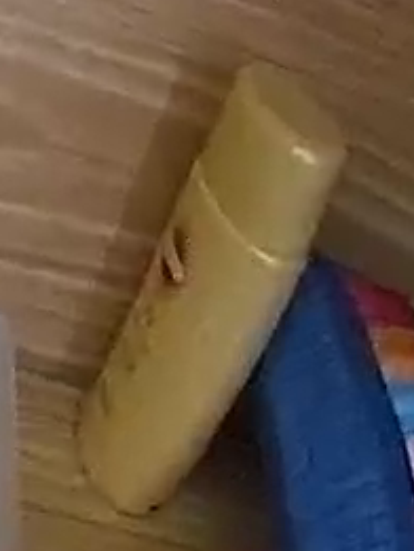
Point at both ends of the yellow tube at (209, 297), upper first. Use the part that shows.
(301, 84) and (103, 505)

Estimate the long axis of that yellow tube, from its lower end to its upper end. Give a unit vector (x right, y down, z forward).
[0.40, -0.79, -0.47]

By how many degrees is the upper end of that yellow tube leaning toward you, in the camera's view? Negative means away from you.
29

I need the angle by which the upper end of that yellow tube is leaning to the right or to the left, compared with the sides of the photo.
25 degrees right

